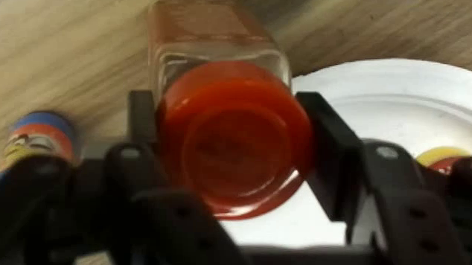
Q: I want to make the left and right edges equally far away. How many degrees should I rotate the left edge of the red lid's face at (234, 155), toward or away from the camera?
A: Turn it 7 degrees away from the camera
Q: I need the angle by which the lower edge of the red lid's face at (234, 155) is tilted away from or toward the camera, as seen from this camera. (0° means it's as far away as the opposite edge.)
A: 24 degrees away from the camera
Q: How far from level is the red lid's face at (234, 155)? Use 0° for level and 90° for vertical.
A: 7 degrees
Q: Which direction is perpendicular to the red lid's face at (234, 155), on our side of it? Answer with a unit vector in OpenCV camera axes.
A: x=0.12, y=0.37, z=-0.92
